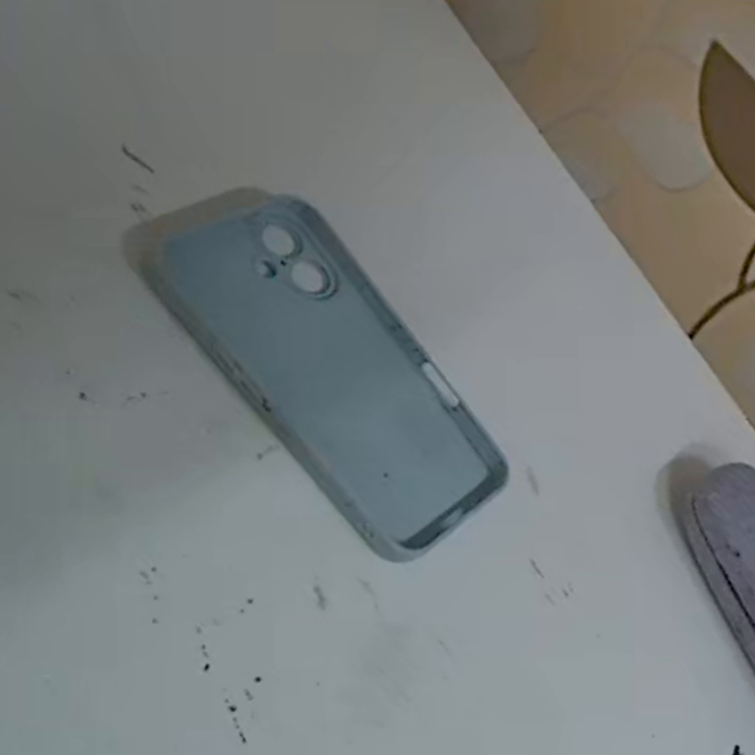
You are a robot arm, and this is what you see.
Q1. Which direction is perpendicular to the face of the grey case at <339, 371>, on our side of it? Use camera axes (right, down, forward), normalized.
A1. x=0.54, y=-0.44, z=-0.72

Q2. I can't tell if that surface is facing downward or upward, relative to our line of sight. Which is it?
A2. Upward.

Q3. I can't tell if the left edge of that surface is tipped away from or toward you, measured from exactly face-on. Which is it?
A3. Toward me.

